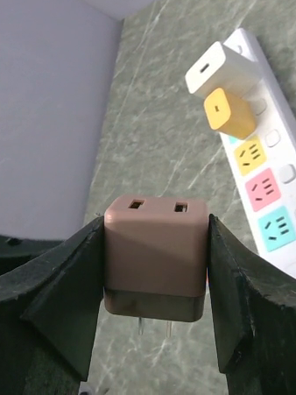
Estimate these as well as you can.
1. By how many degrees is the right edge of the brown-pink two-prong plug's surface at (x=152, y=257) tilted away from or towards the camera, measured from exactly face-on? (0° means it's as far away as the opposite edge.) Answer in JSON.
{"direction": "towards", "degrees": 8}
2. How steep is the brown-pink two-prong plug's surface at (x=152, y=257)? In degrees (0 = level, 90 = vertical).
53 degrees
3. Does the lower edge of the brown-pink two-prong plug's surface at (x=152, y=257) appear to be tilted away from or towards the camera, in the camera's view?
away
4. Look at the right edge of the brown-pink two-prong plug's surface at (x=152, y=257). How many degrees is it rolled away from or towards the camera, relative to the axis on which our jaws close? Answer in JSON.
{"direction": "towards", "degrees": 4}
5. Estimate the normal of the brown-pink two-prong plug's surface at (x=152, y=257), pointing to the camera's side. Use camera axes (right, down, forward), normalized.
x=-0.13, y=0.26, z=-0.96
